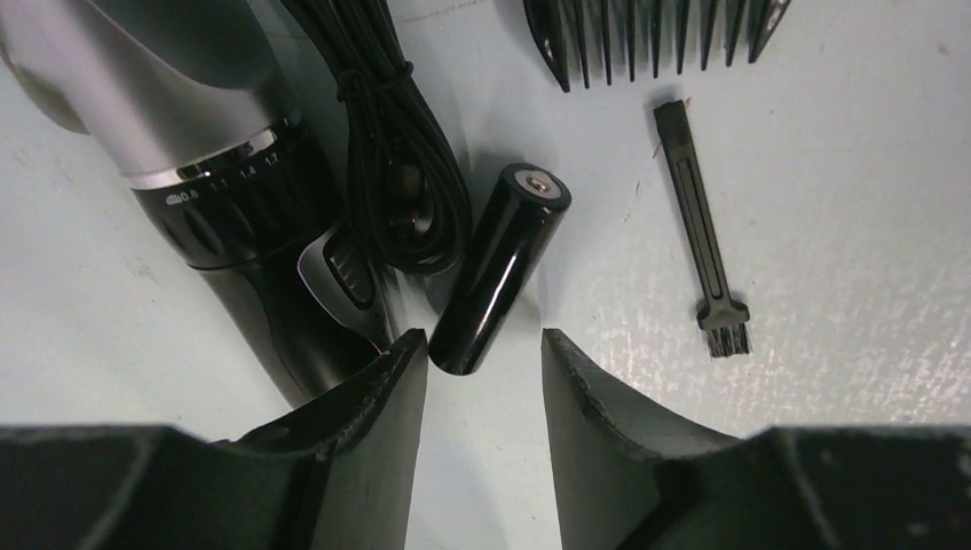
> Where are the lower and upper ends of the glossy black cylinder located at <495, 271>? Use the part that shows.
<445, 372> and <545, 170>
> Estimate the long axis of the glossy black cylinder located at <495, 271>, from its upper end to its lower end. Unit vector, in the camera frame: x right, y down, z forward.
x=-0.36, y=0.75, z=0.55
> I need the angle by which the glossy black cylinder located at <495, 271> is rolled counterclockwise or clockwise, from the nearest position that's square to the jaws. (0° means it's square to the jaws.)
Clockwise by 22°.
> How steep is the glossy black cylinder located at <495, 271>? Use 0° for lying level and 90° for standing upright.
5°.
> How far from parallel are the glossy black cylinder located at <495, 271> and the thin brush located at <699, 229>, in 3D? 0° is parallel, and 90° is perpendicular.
46°.
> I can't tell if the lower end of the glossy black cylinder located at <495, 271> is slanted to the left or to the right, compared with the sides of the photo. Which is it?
To the left.
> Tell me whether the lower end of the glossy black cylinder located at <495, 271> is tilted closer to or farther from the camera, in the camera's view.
Farther from the camera.
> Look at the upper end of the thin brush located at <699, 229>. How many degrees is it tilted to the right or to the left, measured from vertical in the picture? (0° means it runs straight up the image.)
To the left by 14°.
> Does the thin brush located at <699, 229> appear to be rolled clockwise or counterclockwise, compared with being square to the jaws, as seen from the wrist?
Counterclockwise.
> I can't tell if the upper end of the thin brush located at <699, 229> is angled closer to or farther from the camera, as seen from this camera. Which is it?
Closer to the camera.
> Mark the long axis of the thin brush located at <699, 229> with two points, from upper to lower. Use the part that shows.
<666, 102> and <731, 356>
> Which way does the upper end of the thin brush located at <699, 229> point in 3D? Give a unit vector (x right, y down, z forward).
x=-0.42, y=-0.76, z=-0.49
